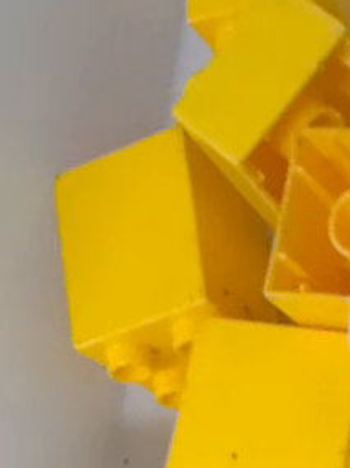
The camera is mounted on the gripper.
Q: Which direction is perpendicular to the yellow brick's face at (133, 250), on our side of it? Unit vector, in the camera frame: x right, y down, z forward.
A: (-0.54, -0.41, -0.73)
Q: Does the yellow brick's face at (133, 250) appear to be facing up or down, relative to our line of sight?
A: up
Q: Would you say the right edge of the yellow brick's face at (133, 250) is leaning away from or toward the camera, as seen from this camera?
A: toward
